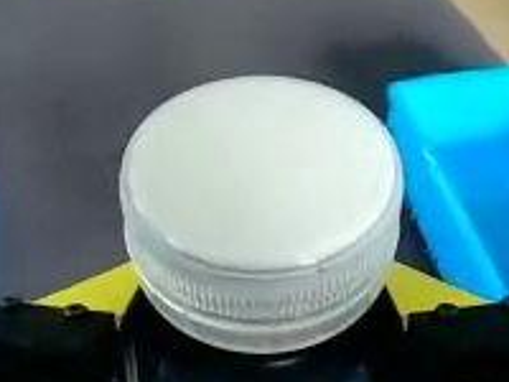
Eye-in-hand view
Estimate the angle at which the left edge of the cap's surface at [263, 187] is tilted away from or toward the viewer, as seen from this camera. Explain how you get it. Normal (right, down, forward): x=-0.03, y=-0.55, z=-0.83
Result: away from the viewer by 1°
